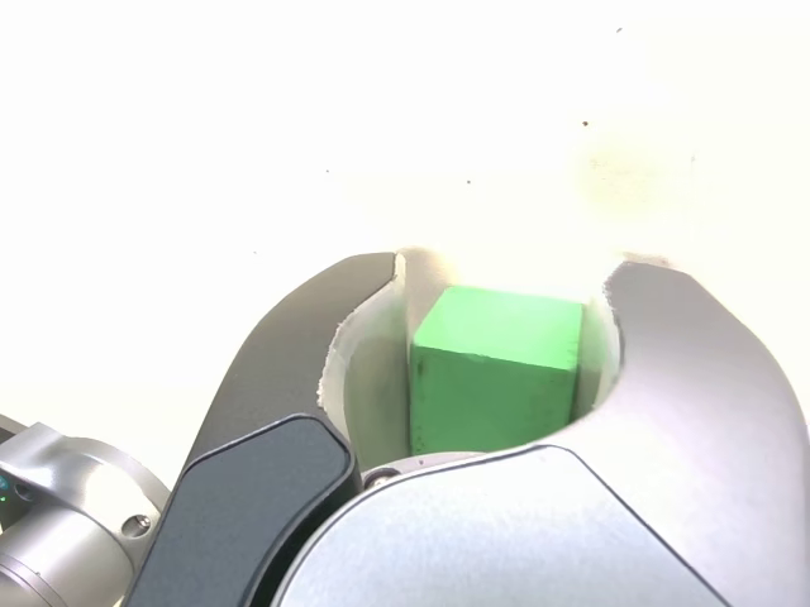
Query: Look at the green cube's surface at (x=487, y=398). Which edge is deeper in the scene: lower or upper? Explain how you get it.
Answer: Normal (right, down, forward): [-0.33, 0.32, -0.89]
Result: The lower edge.
